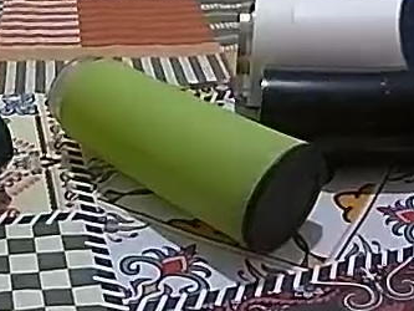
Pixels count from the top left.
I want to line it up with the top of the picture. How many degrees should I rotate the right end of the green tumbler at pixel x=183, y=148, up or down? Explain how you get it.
Ends: right x=307, y=216; left x=61, y=73
Result: turn it 30° up
